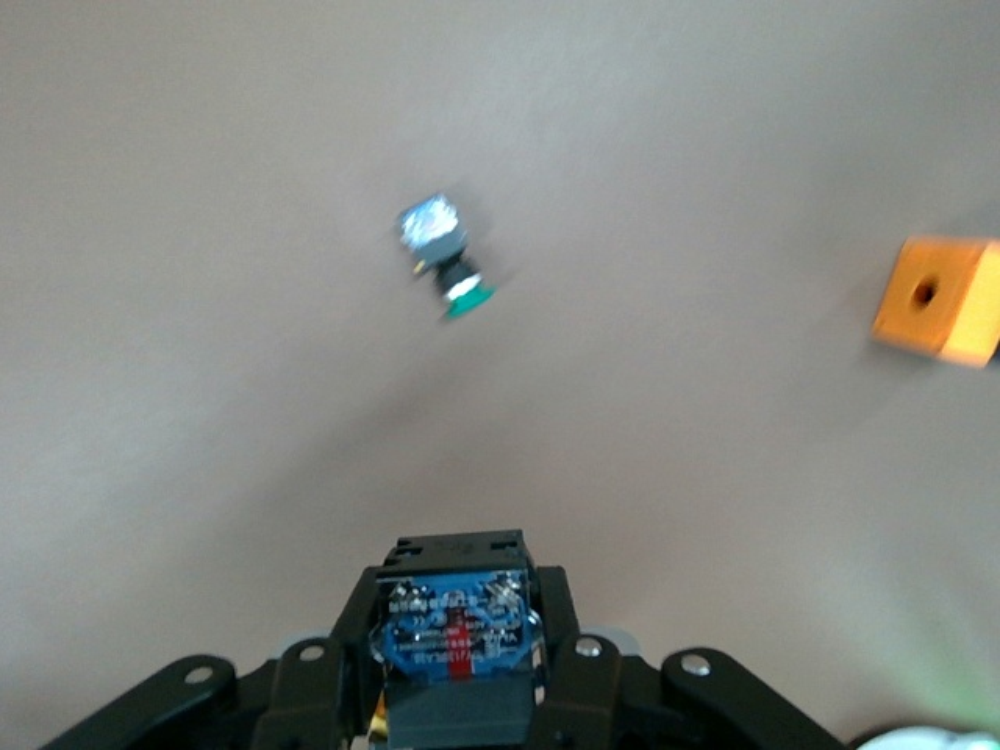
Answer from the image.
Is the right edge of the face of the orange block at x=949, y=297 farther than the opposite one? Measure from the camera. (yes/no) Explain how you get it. Normal (right, down, forward): x=-0.98, y=-0.19, z=-0.09
Result: No.
